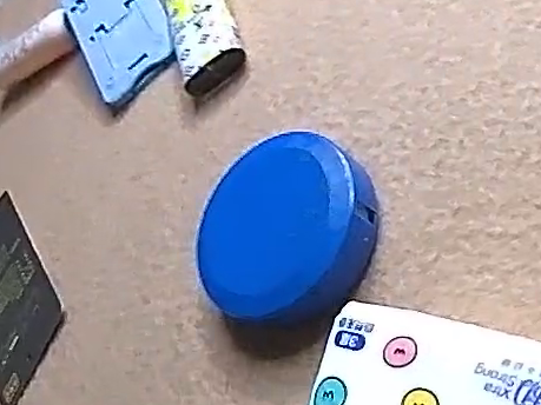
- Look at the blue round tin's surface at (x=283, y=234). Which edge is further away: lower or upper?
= Upper
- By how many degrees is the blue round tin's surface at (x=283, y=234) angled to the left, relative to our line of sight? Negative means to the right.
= 39
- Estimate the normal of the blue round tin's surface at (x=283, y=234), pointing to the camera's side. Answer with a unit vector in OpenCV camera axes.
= x=-0.61, y=-0.35, z=-0.71
